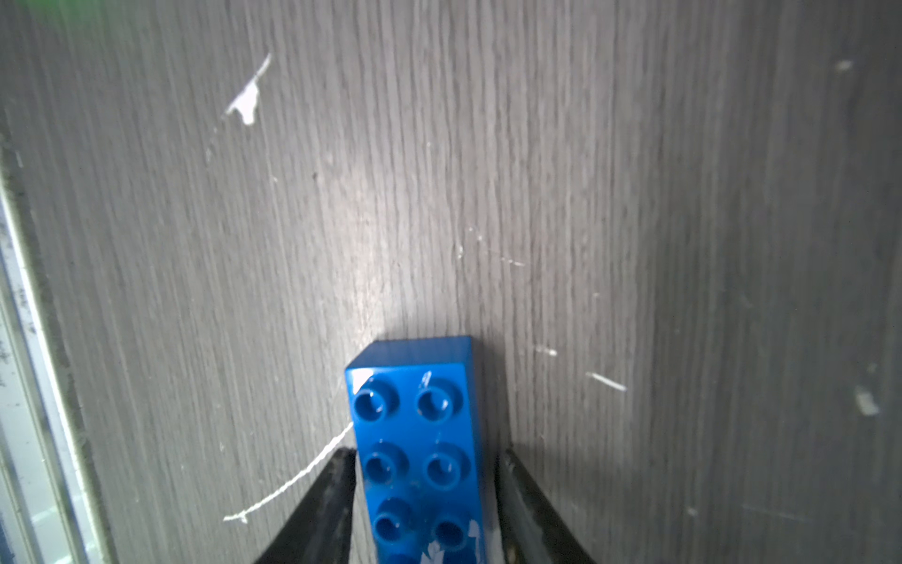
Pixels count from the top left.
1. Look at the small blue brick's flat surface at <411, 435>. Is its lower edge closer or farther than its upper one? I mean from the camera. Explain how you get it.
Normal (right, down, forward): (-0.08, 0.15, -0.99)
Result: farther
